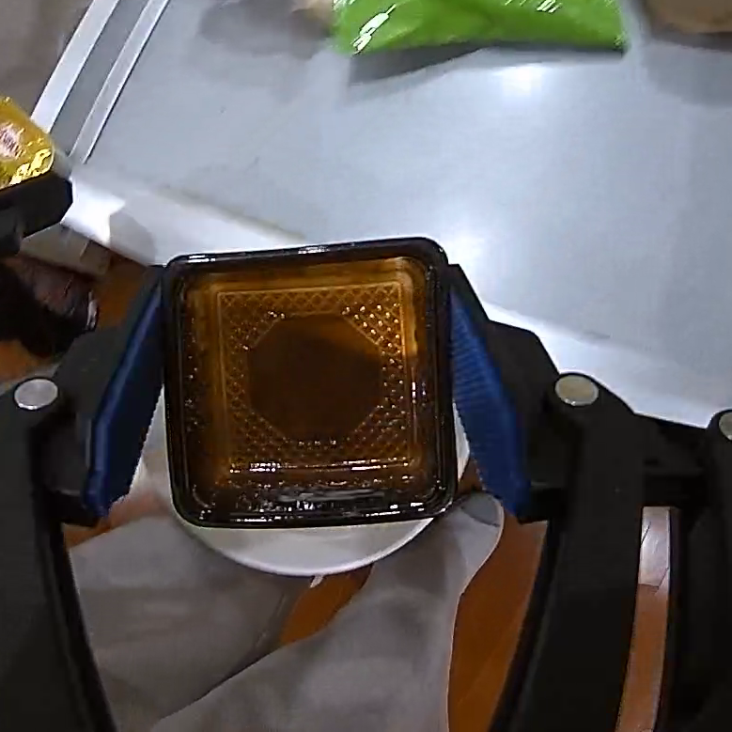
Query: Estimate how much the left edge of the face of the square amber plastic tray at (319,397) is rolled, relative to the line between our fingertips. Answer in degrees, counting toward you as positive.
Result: -6
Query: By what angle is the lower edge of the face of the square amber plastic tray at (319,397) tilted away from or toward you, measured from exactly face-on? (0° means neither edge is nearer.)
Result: Away by 5 degrees.
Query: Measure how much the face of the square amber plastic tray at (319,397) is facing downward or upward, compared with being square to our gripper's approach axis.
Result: Up by 35 degrees.
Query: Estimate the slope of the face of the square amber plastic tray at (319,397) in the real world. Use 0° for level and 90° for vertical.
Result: 12 degrees.
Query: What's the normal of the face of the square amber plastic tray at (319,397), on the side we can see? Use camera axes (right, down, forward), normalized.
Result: [0.00, 0.03, -1.00]
